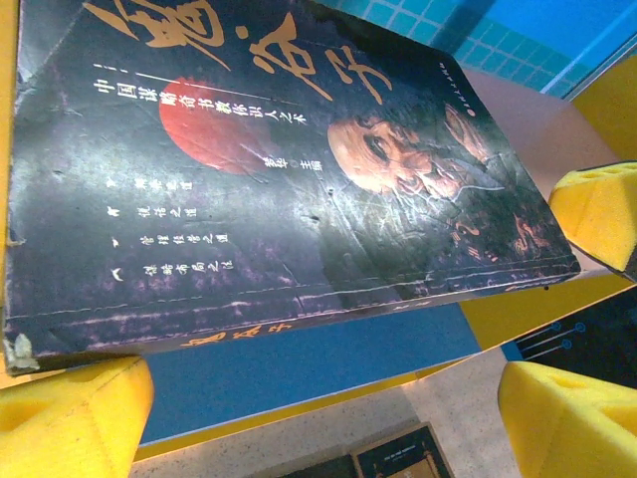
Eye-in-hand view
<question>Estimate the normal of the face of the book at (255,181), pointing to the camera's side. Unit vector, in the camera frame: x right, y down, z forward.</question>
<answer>x=0.47, y=-0.47, z=-0.75</answer>
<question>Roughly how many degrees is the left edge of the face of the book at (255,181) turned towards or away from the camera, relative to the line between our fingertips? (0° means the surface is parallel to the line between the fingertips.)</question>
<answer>Towards the camera by 29 degrees</answer>
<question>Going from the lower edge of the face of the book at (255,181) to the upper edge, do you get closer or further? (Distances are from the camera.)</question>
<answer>Further</answer>
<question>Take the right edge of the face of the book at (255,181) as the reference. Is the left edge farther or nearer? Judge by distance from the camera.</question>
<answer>Nearer</answer>
